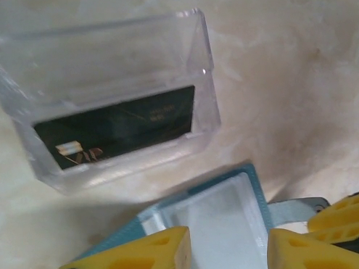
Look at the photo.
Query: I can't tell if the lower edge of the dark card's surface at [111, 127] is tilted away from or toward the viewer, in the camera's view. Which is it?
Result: Away from the viewer.
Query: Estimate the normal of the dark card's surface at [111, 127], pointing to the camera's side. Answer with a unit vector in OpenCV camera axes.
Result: x=0.35, y=0.58, z=-0.73
